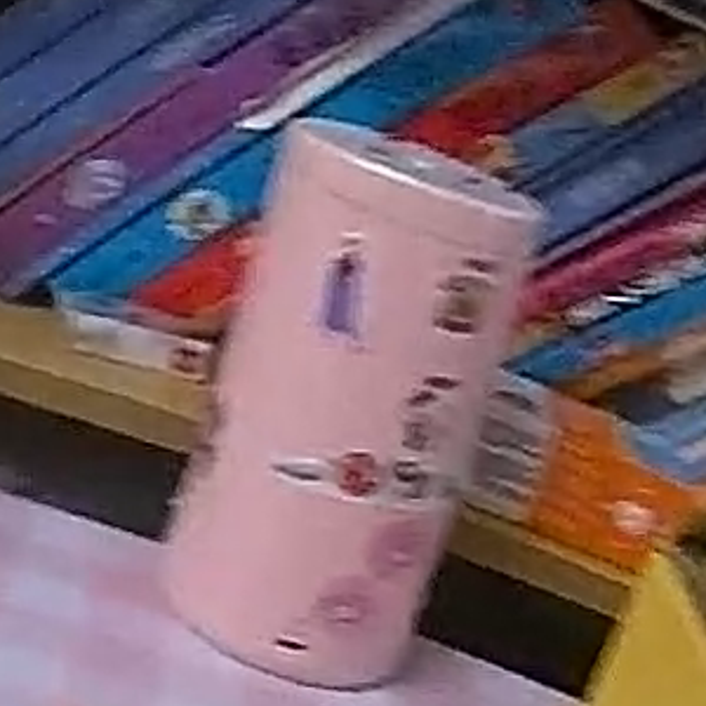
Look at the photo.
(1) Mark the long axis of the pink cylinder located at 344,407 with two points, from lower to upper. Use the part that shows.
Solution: 262,668 and 416,146
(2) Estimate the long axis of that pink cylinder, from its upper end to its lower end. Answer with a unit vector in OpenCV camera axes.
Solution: x=-0.30, y=0.92, z=0.23
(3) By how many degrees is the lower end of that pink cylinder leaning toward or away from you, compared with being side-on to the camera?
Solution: 16° away
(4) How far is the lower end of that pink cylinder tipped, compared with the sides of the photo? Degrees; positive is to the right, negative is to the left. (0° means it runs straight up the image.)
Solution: -17
